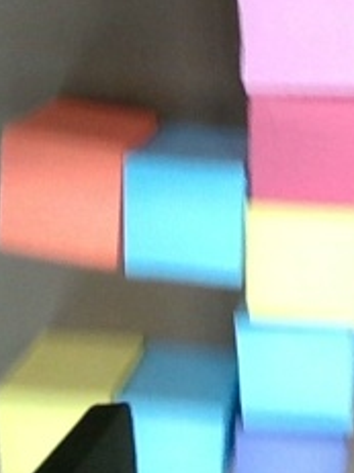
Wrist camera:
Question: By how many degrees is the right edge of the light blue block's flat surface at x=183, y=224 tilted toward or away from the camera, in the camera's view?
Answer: 19 deg toward

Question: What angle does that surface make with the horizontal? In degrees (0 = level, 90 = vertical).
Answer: 0 deg

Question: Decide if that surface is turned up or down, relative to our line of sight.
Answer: down

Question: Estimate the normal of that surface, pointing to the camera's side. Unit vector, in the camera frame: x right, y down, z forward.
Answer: [-0.30, 0.41, -0.86]

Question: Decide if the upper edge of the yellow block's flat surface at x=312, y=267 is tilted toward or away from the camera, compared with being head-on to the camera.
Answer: toward

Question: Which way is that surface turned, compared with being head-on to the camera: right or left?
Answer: left

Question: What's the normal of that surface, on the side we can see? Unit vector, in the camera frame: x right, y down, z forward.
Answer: [-0.28, 0.41, -0.87]

